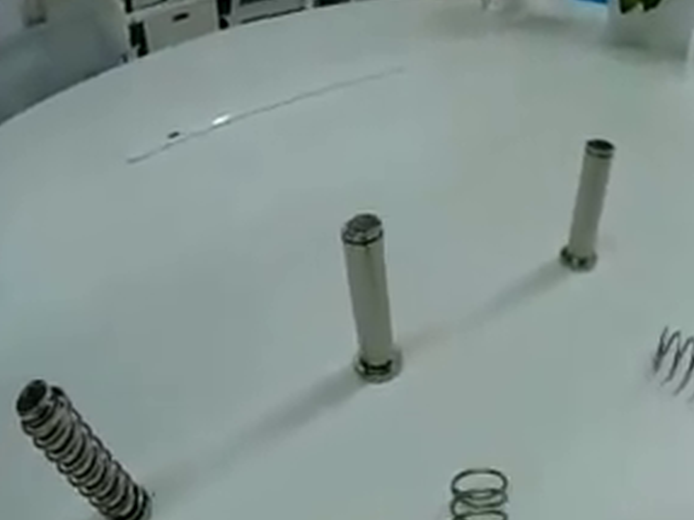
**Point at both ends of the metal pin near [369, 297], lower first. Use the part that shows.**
[381, 381] and [359, 214]

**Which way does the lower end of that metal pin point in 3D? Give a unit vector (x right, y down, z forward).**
(0.13, 0.80, 0.59)

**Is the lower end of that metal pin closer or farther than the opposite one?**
farther

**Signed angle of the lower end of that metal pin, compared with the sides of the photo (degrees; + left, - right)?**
-7

